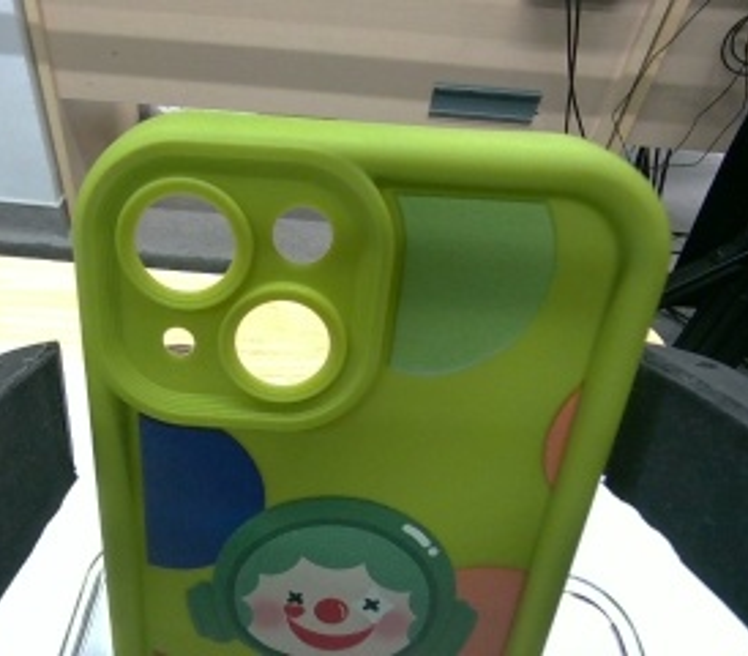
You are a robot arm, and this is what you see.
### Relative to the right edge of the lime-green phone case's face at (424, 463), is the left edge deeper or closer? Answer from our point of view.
Closer

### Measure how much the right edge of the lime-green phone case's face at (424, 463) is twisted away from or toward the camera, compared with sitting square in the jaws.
Toward the camera by 2°

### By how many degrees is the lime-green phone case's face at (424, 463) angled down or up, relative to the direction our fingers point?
Down by 7°

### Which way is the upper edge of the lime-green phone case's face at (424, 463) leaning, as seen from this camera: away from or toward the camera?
Toward the camera

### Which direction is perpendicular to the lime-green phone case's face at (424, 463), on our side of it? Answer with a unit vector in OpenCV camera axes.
x=0.10, y=0.43, z=-0.90

